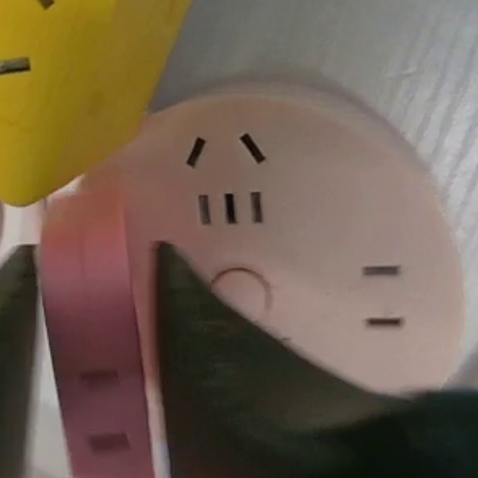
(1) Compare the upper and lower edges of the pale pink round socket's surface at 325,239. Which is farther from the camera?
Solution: The lower edge.
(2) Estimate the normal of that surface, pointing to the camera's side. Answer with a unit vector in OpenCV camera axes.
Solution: [0.00, 0.30, -0.95]
